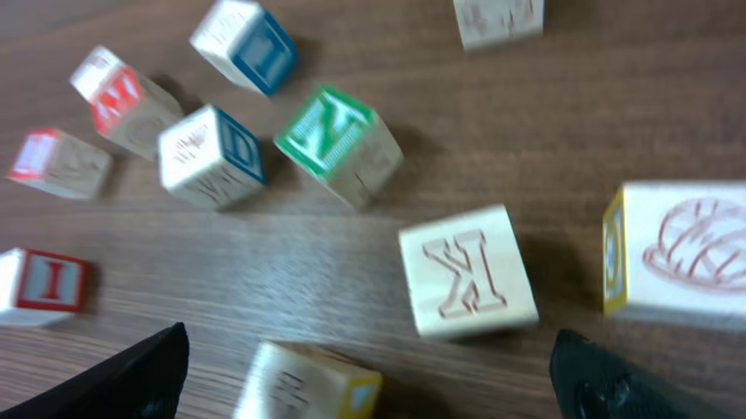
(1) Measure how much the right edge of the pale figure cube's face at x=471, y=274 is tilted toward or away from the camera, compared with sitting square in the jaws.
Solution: 22° toward
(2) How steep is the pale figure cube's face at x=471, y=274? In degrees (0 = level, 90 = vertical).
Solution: 2°
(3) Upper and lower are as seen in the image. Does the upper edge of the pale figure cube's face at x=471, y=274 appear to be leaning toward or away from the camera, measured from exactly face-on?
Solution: Away
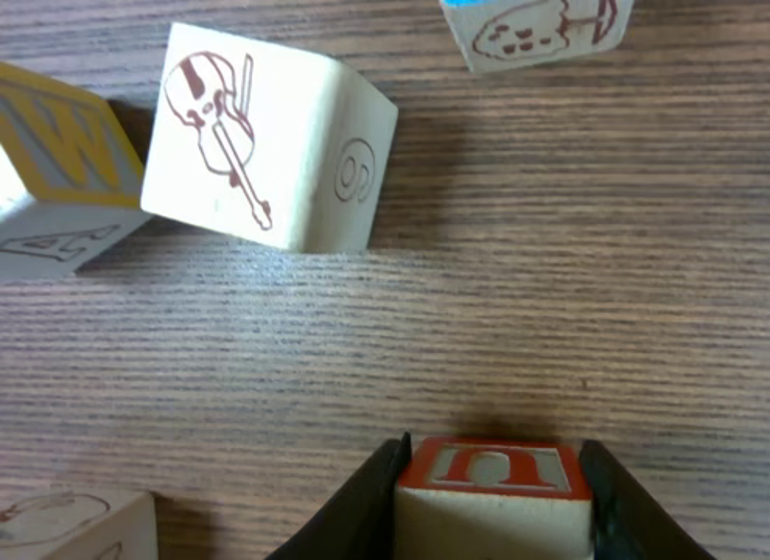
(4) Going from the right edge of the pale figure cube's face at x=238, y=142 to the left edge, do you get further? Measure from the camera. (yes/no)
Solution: Yes
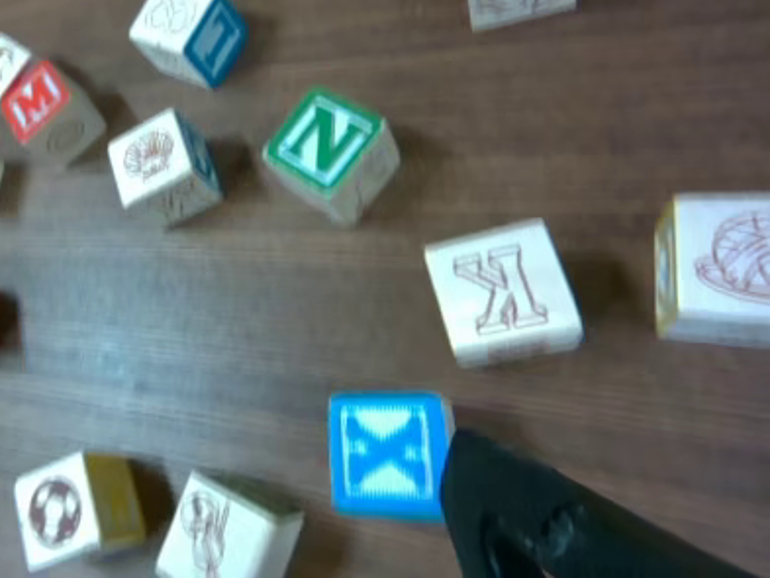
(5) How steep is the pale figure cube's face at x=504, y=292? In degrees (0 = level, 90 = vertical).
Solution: 2°
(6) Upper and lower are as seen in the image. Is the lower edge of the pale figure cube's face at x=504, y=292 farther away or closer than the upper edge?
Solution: Closer
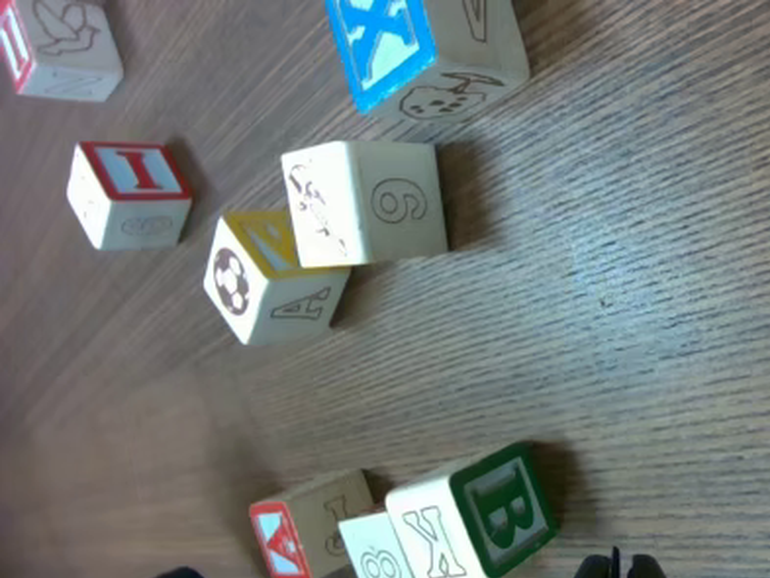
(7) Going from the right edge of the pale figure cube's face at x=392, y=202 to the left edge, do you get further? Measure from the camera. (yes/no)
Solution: No
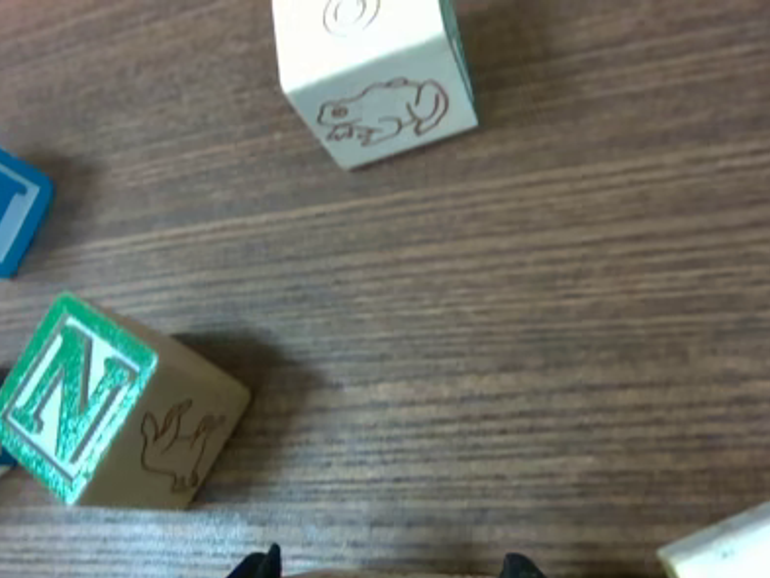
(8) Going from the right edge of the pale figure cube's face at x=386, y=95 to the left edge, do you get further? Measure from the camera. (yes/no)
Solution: No
